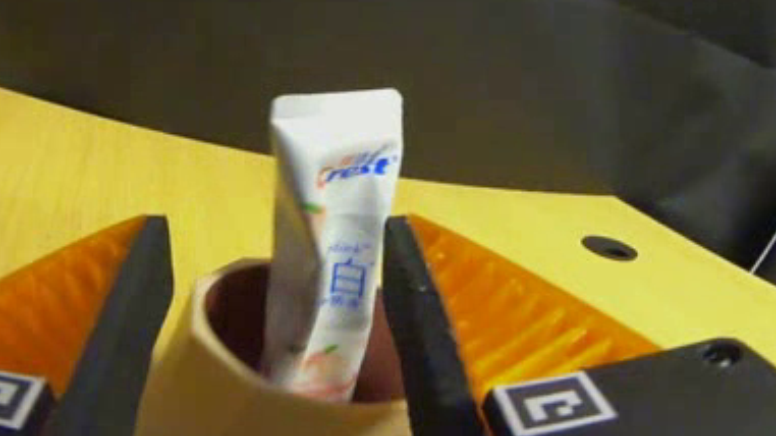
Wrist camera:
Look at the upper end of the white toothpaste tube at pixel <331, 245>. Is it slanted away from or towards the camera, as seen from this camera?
towards
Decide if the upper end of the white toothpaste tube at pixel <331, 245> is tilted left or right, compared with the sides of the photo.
right
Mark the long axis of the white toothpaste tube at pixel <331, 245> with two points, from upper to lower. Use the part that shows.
<352, 86> and <305, 400>
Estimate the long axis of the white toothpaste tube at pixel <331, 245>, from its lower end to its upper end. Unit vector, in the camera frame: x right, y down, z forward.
x=0.12, y=-0.88, z=-0.46
